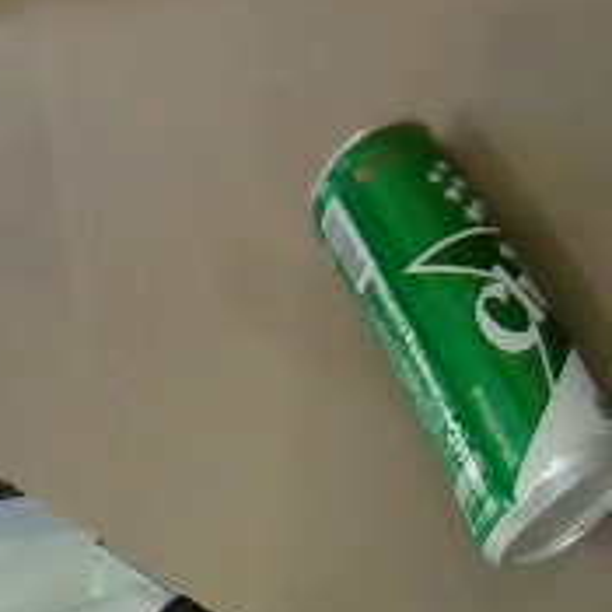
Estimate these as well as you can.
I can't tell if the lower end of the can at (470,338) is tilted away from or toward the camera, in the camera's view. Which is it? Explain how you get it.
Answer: Ends: lower (573,542); upper (350,142)
Axis, upper to lower (right, down, forward): (0.42, 0.74, -0.52)
Result: toward the camera
